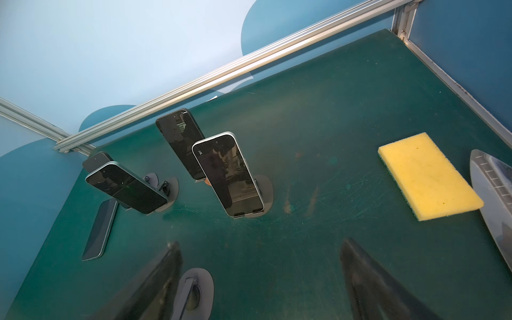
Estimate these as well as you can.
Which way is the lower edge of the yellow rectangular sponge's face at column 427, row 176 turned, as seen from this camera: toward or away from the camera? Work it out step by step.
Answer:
Normal (right, down, forward): (-0.40, -0.45, -0.80)
Result: Toward
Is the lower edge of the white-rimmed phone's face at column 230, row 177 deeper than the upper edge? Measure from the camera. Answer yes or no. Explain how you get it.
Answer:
Normal (right, down, forward): (-0.08, 0.52, -0.85)
Result: Yes
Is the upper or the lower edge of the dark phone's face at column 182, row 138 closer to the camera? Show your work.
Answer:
Normal (right, down, forward): (-0.02, 0.59, -0.81)
Result: Upper
